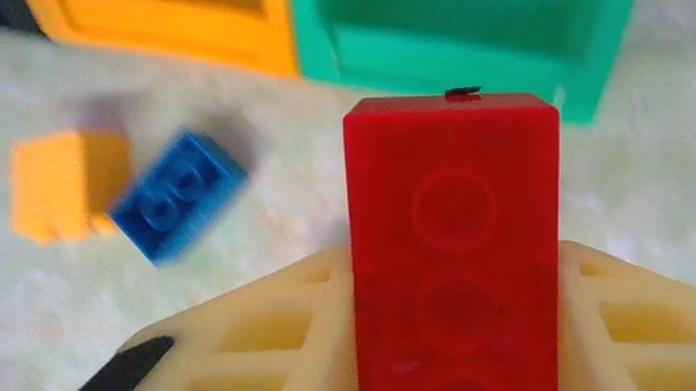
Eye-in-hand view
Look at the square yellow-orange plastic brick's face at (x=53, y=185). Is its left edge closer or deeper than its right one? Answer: Deeper
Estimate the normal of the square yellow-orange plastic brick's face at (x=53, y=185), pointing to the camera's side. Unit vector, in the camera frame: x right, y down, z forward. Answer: x=-0.26, y=0.01, z=-0.96
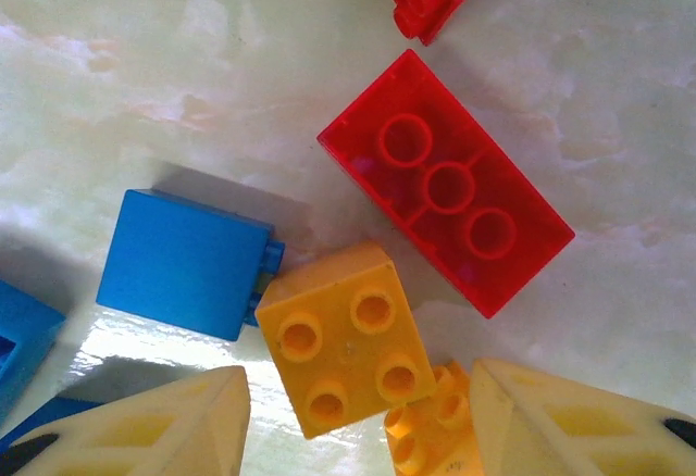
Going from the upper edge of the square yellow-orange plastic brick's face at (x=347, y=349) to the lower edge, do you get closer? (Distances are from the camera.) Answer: No
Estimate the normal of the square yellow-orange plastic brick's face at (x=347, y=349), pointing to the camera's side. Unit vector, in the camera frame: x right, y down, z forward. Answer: x=-0.02, y=0.10, z=-1.00
